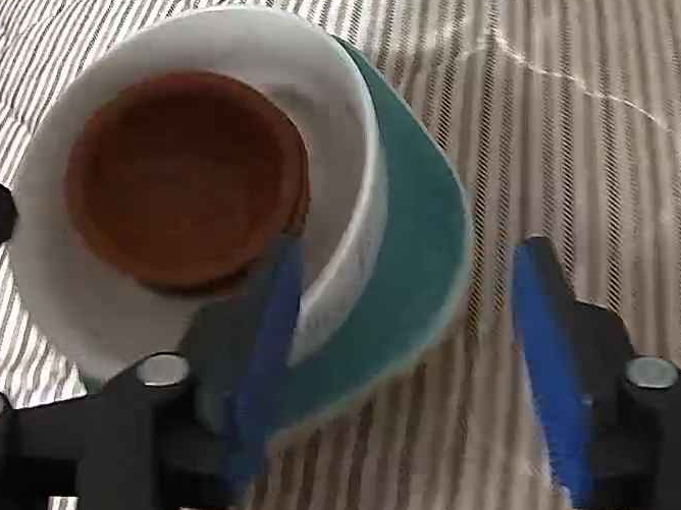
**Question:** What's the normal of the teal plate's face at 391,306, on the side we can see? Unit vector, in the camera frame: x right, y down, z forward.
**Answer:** [-0.24, -0.25, -0.94]

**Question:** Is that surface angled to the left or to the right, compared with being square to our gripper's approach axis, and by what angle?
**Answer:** Left by 11°

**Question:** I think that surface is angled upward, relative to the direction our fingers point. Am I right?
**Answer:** Yes

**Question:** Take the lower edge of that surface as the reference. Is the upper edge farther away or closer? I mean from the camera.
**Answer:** Farther away

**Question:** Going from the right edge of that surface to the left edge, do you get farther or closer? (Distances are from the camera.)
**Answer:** Farther

